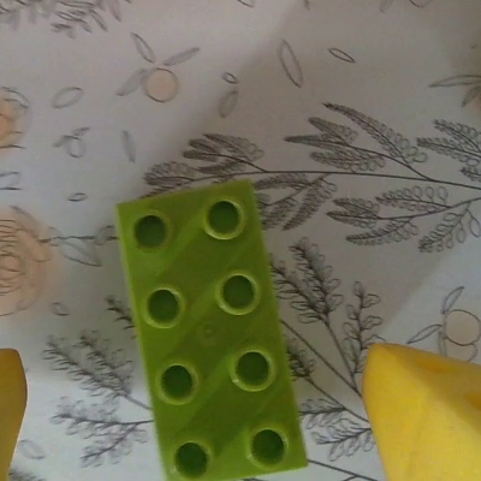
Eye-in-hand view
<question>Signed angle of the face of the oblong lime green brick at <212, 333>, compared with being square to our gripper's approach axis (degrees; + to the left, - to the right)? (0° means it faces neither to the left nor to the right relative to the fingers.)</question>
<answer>3</answer>
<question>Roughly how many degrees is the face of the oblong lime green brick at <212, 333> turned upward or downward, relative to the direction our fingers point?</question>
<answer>up by 30 deg</answer>
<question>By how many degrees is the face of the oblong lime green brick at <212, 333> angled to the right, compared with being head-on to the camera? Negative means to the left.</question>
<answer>0</answer>
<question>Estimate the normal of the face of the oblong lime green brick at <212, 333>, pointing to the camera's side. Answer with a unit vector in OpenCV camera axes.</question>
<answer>x=0.06, y=0.02, z=-1.00</answer>
